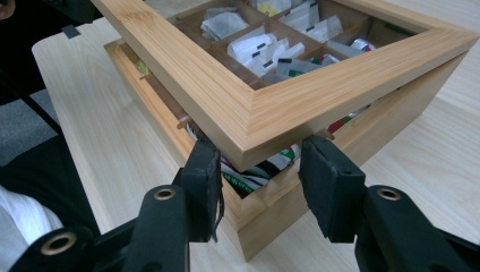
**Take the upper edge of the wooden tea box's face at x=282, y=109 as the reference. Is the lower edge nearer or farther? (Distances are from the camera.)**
nearer

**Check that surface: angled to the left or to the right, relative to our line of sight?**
right

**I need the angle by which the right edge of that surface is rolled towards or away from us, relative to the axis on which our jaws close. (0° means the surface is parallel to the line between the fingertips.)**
away by 4°

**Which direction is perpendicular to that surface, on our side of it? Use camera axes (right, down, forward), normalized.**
(0.08, -0.71, -0.70)

